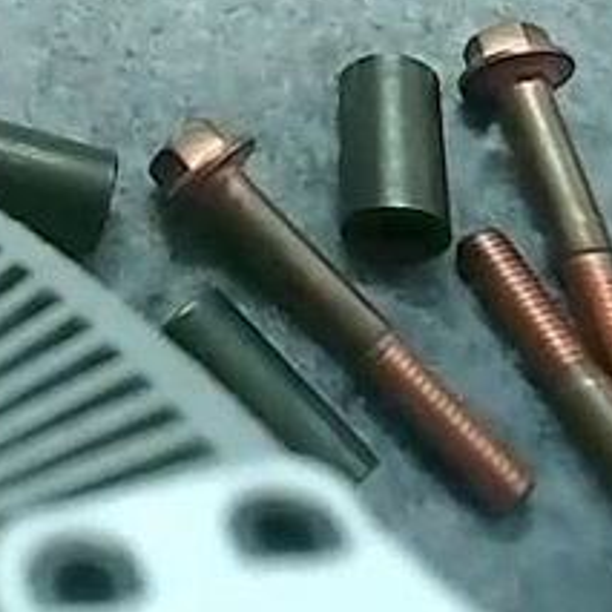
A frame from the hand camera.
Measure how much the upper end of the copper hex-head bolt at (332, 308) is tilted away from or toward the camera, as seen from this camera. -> 2 deg away
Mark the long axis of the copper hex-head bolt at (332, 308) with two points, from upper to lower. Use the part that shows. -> (168, 140) and (521, 502)
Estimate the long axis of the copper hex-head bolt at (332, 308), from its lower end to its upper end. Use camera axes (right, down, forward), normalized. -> [-0.69, -0.72, 0.04]
